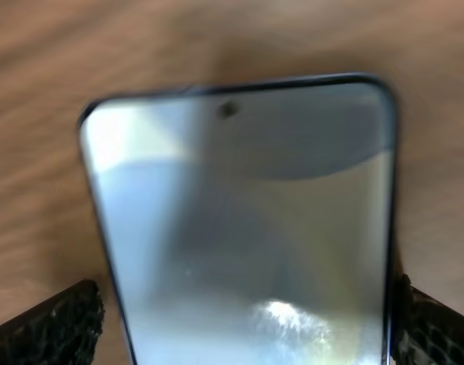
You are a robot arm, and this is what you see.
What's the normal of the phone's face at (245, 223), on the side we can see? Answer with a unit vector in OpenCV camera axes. x=-0.13, y=0.26, z=-0.96
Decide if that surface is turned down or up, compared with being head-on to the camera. down
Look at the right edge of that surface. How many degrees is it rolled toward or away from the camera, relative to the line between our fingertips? toward by 4°
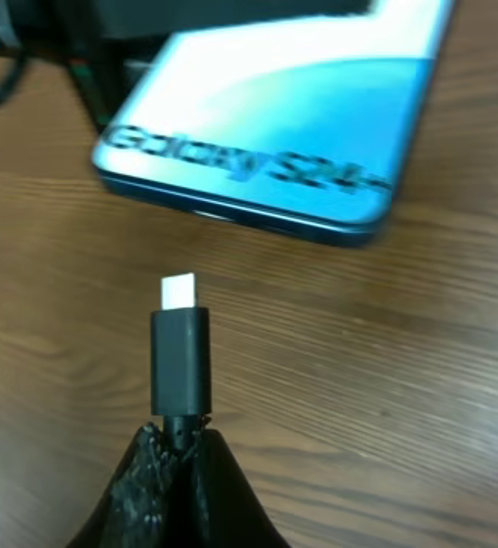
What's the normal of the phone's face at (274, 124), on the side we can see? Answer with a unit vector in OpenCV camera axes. x=-0.11, y=-0.51, z=-0.85
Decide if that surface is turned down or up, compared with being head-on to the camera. up
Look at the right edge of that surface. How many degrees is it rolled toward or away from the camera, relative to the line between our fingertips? toward by 12°
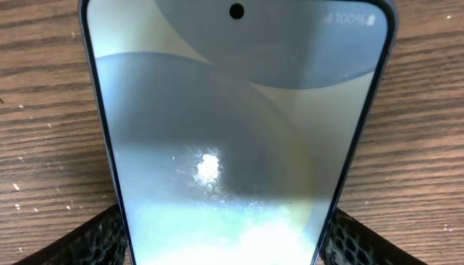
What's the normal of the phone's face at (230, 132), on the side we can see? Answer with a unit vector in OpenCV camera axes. x=0.00, y=0.43, z=-0.90
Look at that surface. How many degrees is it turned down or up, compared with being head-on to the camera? down by 26°
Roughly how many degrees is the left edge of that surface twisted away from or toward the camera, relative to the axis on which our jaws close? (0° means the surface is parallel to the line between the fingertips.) away by 1°
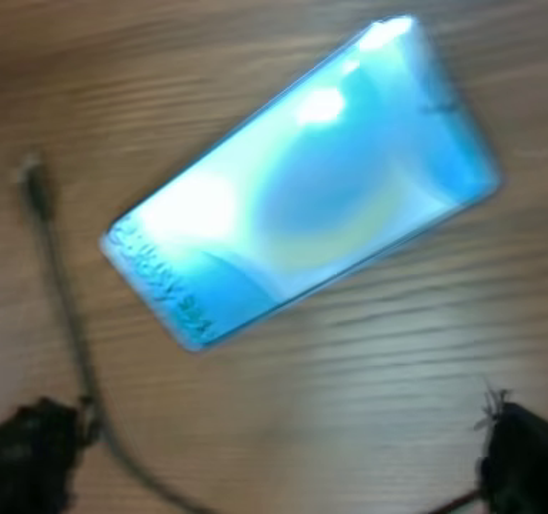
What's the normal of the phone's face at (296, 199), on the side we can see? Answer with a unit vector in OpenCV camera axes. x=-0.21, y=0.35, z=-0.91
